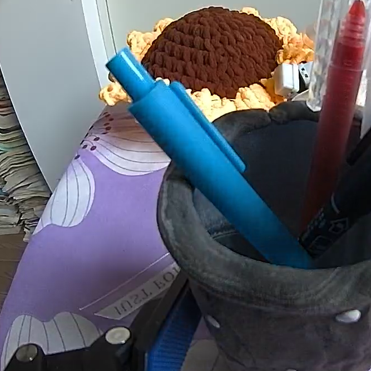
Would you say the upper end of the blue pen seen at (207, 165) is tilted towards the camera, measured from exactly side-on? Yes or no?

Yes

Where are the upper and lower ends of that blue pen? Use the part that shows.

(117, 53) and (305, 272)

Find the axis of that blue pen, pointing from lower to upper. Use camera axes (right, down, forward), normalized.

[-0.65, -0.68, -0.33]

